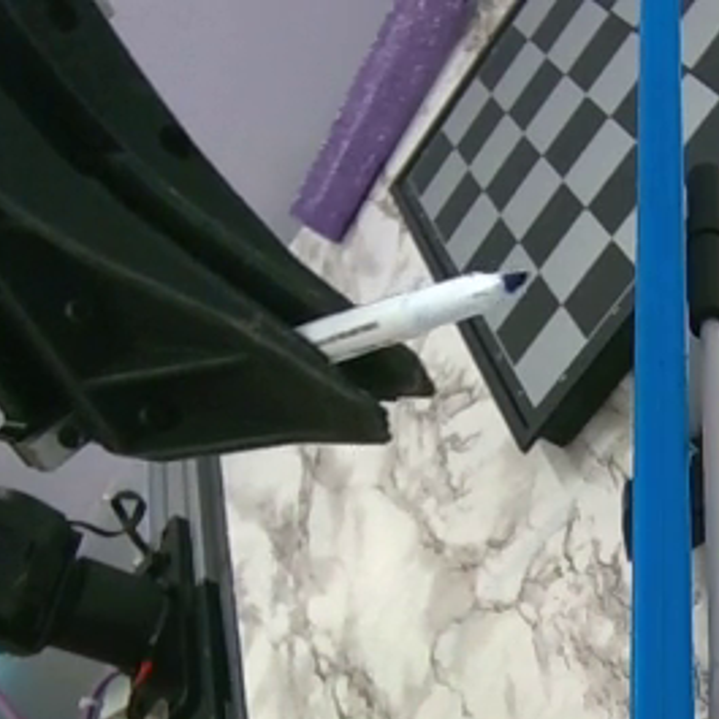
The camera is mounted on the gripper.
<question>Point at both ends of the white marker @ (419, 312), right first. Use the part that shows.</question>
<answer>(528, 277) and (306, 349)</answer>
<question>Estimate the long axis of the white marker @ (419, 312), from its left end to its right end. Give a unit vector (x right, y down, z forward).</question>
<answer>[0.60, -0.21, -0.77]</answer>
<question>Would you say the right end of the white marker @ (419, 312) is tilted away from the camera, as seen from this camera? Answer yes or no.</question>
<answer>no</answer>
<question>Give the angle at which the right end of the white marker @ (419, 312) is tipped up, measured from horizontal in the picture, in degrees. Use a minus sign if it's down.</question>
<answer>18</answer>
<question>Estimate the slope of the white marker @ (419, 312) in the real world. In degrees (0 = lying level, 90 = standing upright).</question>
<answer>8 deg</answer>
